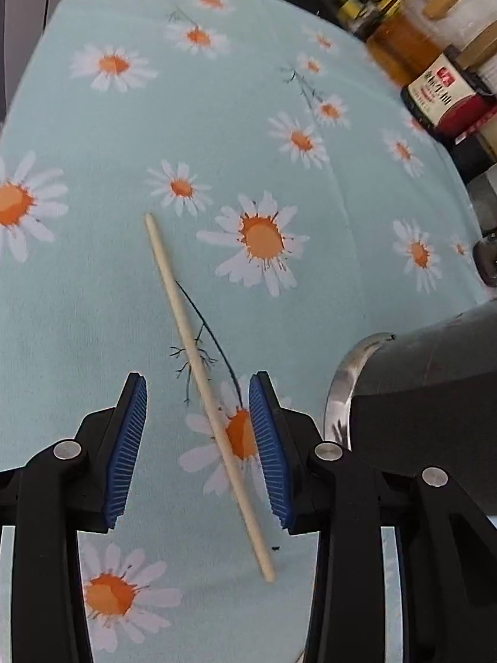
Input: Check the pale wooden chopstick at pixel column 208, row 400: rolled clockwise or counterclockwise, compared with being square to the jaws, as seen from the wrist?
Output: CCW
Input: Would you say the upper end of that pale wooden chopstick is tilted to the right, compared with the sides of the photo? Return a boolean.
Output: False
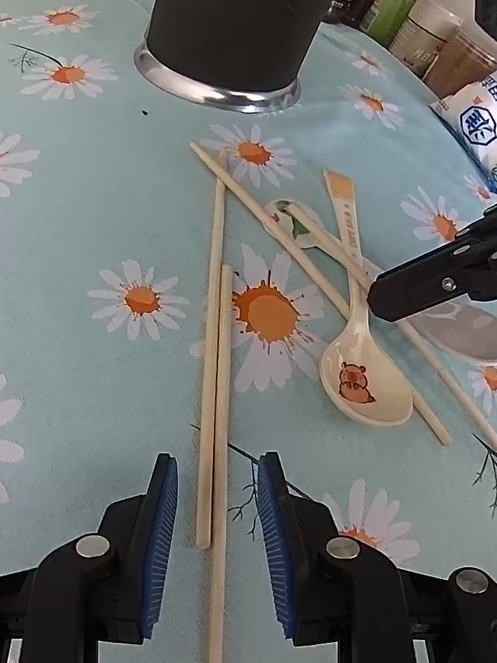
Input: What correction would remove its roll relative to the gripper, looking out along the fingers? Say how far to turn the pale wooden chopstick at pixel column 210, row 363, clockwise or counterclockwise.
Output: Turn it CCW by 2°
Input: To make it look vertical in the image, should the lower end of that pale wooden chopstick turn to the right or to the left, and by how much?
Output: Turn it right by 3°
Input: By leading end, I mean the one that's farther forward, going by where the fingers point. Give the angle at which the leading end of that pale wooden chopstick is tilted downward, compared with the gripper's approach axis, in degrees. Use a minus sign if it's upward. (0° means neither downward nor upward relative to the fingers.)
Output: -51
